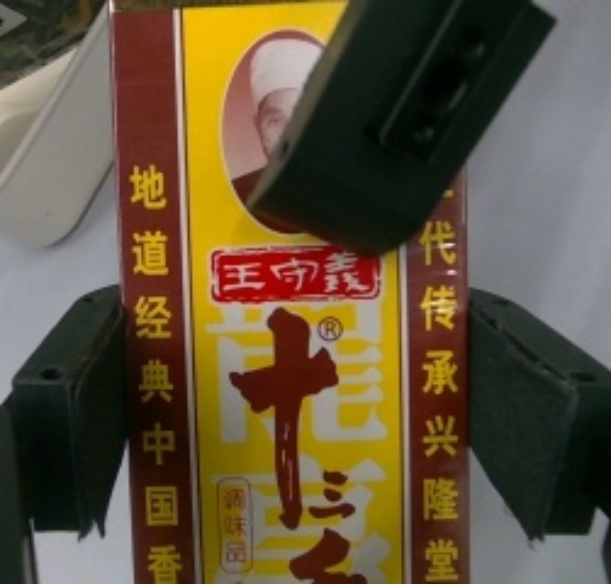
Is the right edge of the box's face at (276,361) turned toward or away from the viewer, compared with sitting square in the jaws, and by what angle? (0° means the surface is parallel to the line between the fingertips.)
2 degrees toward the viewer.
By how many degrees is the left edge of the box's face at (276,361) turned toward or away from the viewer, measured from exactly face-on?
3 degrees toward the viewer.
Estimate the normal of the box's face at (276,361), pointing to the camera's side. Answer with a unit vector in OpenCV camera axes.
[0.10, 0.04, -0.99]
